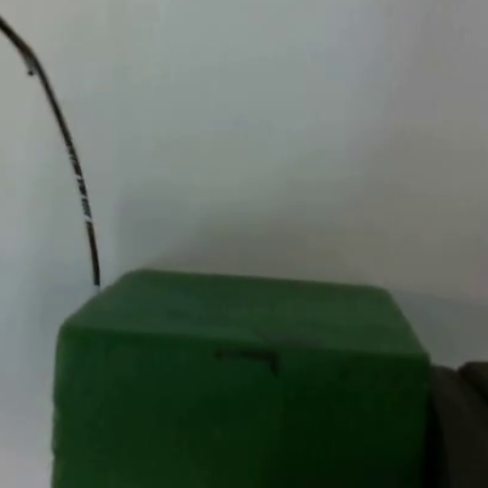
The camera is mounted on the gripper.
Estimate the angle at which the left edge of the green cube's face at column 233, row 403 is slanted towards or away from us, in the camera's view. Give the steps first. Normal (right, down, forward): x=-0.06, y=0.08, z=-1.00
Result: away by 5°
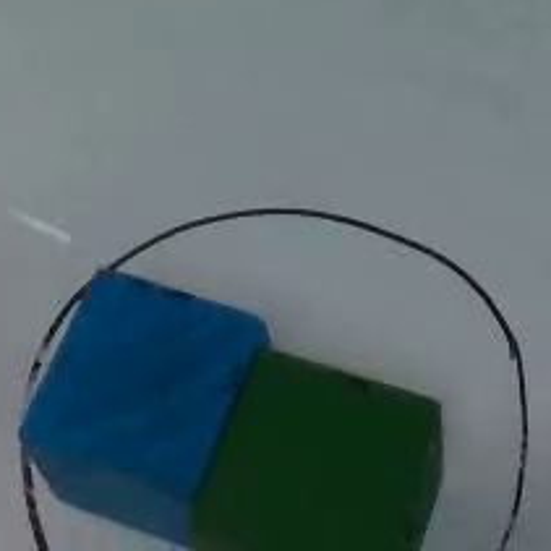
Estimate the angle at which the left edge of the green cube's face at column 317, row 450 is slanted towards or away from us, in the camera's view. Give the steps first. Normal (right, down, forward): x=-0.11, y=-0.45, z=-0.89
Result: away by 5°
